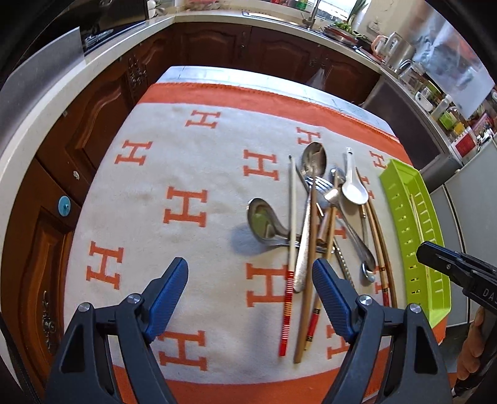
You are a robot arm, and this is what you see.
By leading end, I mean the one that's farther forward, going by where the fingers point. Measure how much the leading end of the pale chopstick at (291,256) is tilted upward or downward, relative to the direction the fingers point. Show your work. Ends: upper (292,155); lower (281,356)
Axis, lower to upper (right, down, forward): x=0.12, y=-0.86, z=0.50
Fingers: x=-0.02, y=-0.22, z=0.98
Result: 48 deg upward
